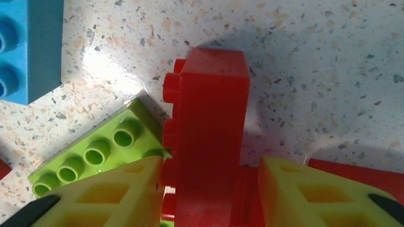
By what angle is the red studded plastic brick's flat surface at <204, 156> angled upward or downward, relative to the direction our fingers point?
8 degrees upward

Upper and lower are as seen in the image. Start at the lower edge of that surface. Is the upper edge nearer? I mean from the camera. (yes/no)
Yes

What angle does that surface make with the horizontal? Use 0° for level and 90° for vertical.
1 degree

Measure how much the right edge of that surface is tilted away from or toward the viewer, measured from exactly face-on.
6 degrees toward the viewer

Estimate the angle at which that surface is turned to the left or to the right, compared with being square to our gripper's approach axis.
4 degrees to the left

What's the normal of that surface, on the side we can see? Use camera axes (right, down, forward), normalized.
[-0.09, 0.46, -0.88]

